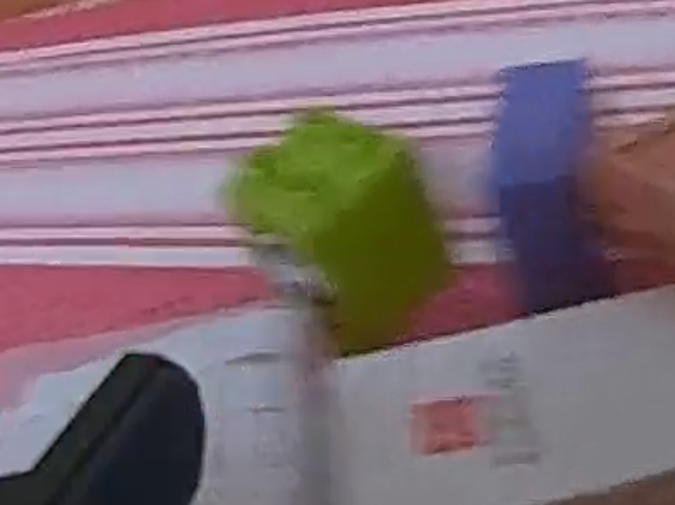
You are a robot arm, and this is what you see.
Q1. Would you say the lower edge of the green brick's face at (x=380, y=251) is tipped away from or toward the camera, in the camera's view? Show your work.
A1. Normal (right, down, forward): x=0.58, y=0.36, z=-0.73
Result: away

